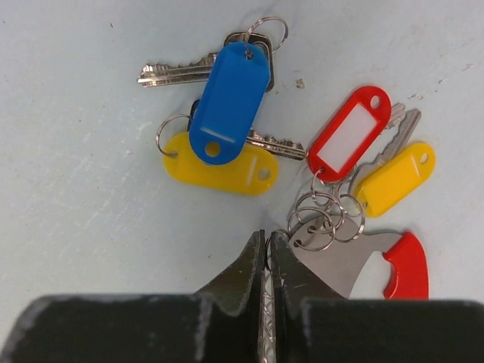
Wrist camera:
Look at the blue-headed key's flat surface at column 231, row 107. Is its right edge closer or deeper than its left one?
Deeper
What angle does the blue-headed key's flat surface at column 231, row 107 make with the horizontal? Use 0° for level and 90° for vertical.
2°
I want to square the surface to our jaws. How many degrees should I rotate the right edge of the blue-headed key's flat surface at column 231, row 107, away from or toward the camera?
Turn it 16° toward the camera
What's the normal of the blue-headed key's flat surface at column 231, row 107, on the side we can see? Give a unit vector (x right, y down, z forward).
x=0.19, y=0.21, z=-0.96
